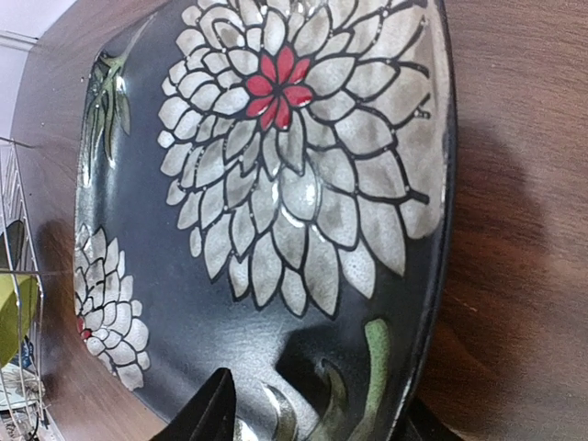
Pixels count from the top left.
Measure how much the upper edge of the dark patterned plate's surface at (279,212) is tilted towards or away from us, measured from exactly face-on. Towards by 1°.
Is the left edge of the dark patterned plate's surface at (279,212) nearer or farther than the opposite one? Farther.
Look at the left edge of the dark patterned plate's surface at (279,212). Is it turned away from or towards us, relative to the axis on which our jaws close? Away.
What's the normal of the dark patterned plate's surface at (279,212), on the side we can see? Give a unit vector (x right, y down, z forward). [-0.51, 0.03, -0.86]
